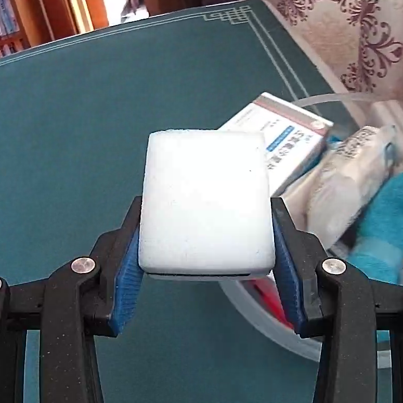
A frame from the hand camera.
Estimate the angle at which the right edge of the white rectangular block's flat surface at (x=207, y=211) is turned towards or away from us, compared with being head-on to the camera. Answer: away from us by 2 degrees
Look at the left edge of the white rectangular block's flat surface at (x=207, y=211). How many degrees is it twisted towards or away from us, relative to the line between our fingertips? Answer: towards us by 1 degree
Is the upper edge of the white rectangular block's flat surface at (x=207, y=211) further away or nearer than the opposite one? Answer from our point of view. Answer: further away
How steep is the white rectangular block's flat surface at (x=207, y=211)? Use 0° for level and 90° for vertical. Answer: 18 degrees
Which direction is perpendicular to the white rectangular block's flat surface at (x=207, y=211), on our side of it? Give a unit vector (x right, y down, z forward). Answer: x=0.01, y=-0.35, z=-0.94
